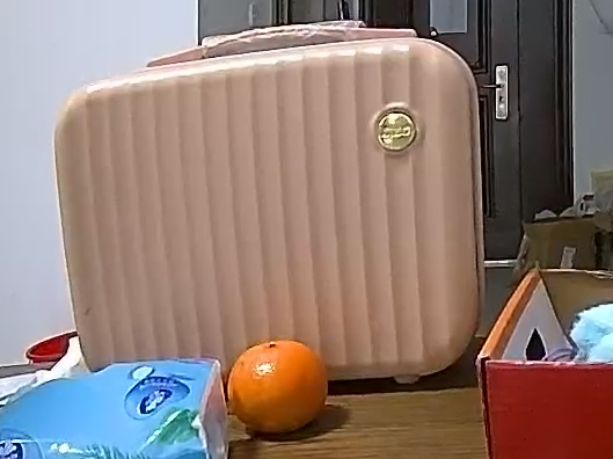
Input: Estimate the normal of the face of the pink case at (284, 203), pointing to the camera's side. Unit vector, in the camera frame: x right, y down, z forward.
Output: (-0.23, 0.14, -0.96)
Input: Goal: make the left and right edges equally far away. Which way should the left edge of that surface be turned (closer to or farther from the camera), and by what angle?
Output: turn it 15° closer to the camera
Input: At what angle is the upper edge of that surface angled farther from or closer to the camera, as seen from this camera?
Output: 7° closer to the camera
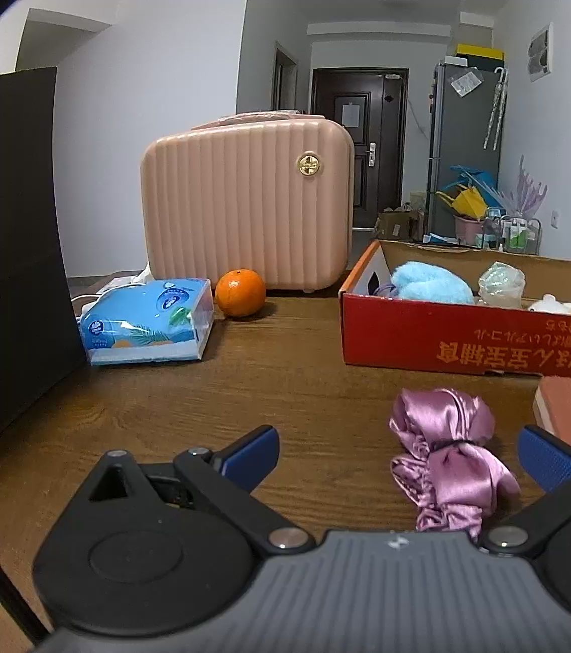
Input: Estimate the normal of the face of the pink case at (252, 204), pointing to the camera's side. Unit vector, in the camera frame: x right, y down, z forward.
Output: (-0.21, 0.43, -0.88)
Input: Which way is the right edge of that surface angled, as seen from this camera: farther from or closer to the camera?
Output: closer to the camera
